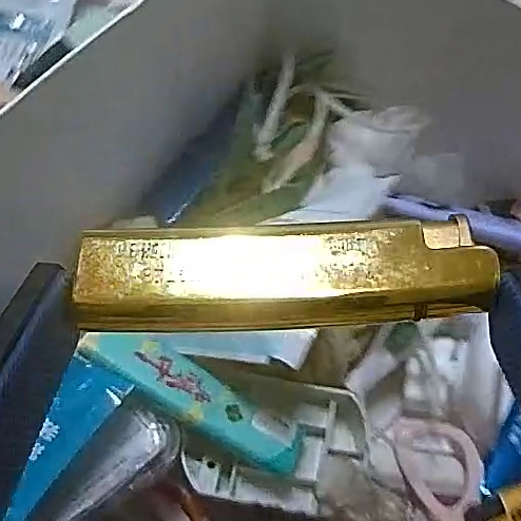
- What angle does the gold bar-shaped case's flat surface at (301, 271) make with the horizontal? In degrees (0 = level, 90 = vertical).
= 7 degrees
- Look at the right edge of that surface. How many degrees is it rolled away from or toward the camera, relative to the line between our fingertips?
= 0 degrees
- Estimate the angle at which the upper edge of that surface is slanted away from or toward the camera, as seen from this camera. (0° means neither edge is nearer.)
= Away by 25 degrees
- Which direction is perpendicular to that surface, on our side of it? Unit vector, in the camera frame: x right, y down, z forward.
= x=-0.03, y=-0.44, z=-0.90
